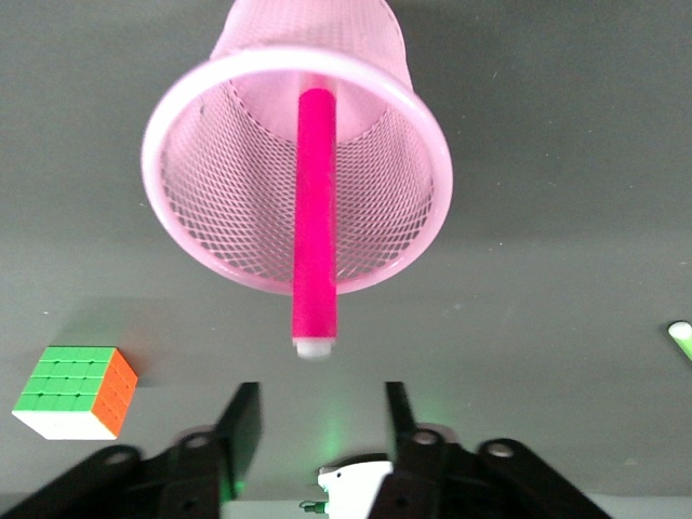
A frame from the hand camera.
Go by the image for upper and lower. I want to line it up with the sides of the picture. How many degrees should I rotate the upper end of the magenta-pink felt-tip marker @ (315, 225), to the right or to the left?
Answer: 0°
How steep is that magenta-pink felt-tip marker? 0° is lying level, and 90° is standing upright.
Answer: 55°
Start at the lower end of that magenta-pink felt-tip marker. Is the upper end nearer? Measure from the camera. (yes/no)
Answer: no
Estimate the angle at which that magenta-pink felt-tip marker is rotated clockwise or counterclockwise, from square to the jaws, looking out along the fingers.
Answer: CW by 1°
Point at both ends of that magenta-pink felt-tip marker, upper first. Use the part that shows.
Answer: (316, 87) and (314, 357)
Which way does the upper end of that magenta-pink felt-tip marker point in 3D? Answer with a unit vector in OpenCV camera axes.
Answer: [0.00, -0.99, 0.13]
